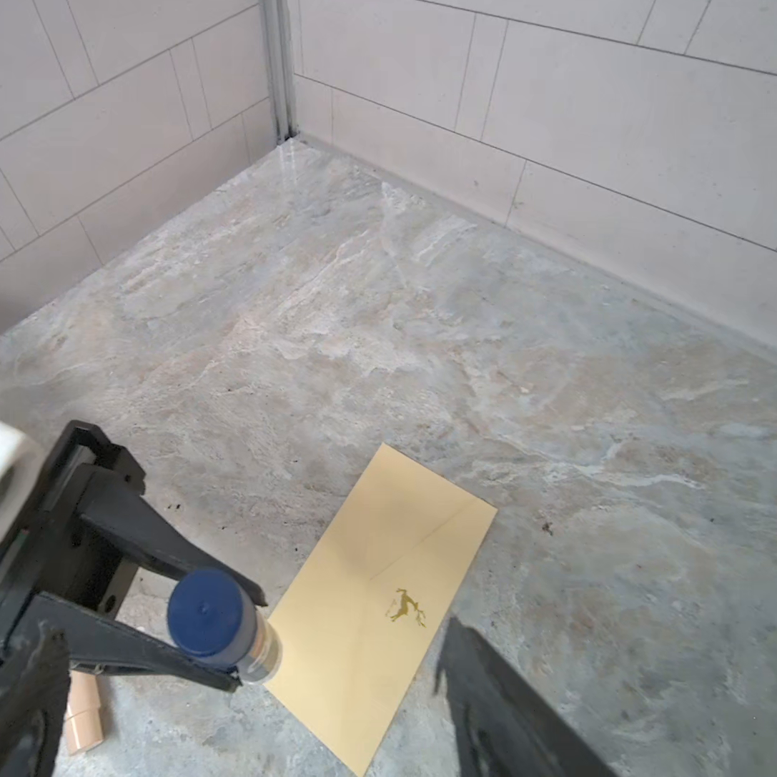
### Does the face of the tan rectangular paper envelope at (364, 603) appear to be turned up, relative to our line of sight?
yes

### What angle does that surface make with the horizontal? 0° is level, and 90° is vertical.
1 degree

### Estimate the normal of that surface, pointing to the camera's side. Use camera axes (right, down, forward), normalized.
x=0.06, y=-0.56, z=-0.83

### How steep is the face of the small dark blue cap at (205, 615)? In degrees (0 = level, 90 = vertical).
12 degrees

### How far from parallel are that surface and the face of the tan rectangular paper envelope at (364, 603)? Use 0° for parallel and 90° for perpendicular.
12 degrees

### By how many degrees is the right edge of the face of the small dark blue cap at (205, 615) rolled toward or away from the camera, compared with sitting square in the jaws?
toward by 9 degrees

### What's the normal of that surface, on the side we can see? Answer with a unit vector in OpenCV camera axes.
x=0.11, y=-0.39, z=-0.92

